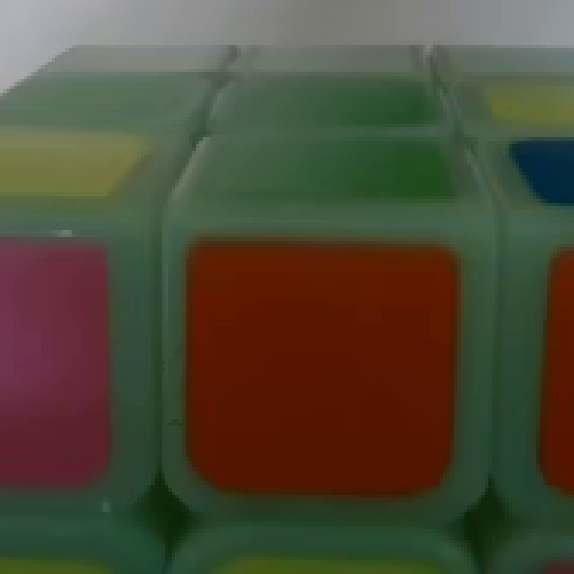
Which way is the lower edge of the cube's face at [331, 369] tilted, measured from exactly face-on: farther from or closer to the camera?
farther from the camera
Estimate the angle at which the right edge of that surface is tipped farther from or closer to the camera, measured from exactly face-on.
closer to the camera by 1 deg
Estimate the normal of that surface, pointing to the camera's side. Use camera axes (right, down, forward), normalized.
(-0.06, 0.34, -0.94)
